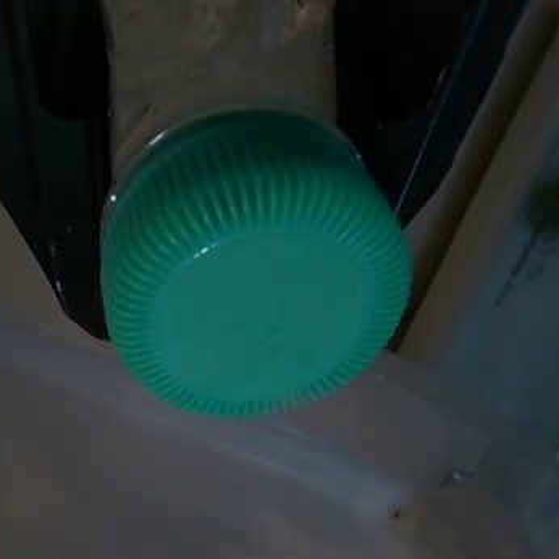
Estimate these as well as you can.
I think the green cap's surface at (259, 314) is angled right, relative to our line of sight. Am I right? yes
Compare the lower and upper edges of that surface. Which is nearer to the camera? upper
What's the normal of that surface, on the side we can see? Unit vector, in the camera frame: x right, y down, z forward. x=0.24, y=0.53, z=-0.81
